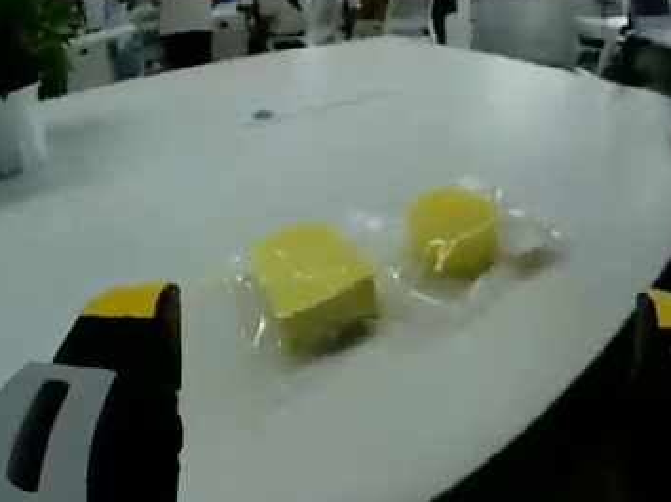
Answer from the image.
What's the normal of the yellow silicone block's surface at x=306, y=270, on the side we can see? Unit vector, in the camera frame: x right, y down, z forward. x=-0.08, y=-0.76, z=-0.64
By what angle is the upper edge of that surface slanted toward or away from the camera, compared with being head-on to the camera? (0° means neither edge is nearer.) 48° away from the camera
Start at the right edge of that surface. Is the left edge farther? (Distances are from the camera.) yep
